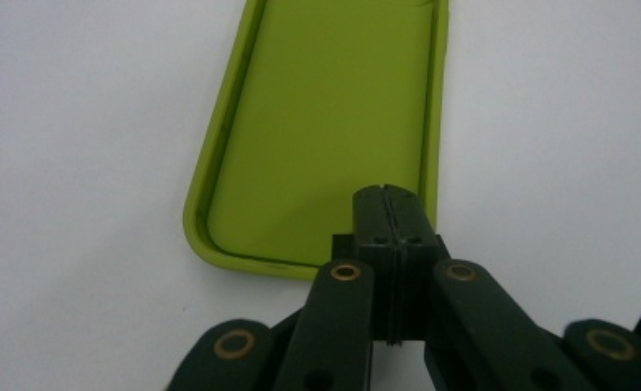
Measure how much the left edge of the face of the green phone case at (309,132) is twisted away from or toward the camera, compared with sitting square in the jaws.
toward the camera by 2°
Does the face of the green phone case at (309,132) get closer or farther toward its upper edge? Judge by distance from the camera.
farther
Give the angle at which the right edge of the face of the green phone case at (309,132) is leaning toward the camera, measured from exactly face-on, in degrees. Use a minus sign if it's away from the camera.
4
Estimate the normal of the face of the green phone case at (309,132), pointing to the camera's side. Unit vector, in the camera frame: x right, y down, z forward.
[-0.03, -0.28, -0.96]
